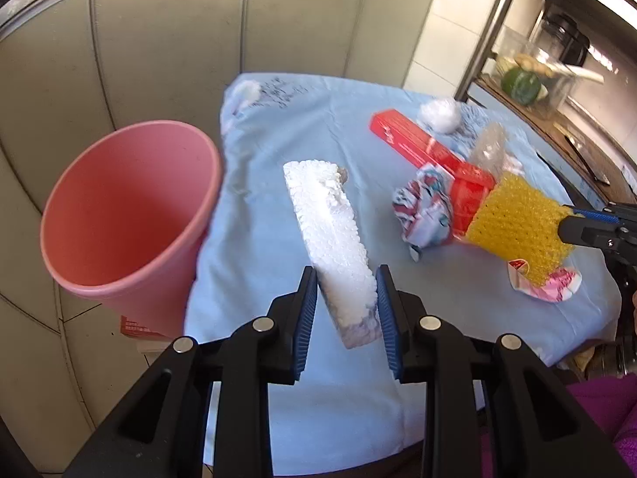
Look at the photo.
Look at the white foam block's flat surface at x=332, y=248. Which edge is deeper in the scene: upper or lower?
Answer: upper
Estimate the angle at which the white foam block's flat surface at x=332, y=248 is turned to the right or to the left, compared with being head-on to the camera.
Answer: left by 5°
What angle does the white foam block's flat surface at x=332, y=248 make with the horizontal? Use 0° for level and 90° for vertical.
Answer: 21°
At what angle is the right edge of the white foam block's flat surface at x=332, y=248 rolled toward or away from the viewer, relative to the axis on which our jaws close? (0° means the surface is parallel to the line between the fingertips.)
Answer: toward by 2°
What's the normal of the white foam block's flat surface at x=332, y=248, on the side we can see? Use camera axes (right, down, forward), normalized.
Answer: [-0.13, -0.31, -0.94]
